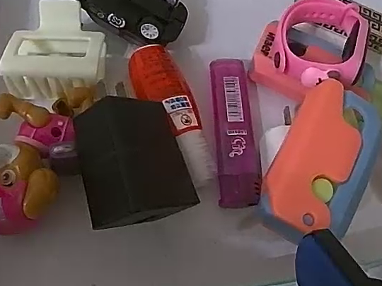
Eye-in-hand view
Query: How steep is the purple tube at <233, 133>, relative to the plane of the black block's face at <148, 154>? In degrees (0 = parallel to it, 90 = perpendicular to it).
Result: 6 deg
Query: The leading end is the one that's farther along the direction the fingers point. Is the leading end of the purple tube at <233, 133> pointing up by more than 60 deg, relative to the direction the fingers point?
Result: no
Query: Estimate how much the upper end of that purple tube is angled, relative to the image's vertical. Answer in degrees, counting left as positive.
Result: 7
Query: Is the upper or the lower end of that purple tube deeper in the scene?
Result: upper
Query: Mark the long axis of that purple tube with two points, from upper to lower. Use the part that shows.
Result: <223, 58> and <241, 208>
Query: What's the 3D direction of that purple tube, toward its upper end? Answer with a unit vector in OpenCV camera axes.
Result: x=-0.07, y=-0.92, z=0.39
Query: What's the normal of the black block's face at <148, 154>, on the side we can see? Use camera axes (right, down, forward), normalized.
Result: x=0.69, y=-0.42, z=-0.59
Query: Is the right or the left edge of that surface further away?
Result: right
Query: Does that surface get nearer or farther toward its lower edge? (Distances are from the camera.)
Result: nearer
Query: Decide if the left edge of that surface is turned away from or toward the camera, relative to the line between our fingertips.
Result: toward
